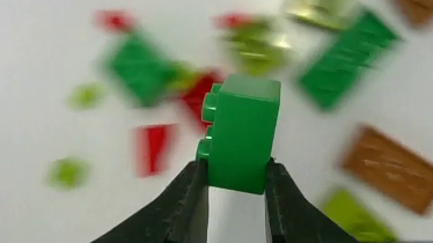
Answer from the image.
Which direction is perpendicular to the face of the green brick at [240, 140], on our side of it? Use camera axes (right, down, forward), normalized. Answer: x=-0.16, y=0.20, z=-0.97
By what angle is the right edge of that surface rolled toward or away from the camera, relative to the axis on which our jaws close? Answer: Toward the camera by 4 deg.
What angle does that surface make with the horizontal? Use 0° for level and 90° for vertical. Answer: 5 deg.
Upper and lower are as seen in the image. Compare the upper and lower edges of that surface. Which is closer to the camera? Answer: The upper edge.
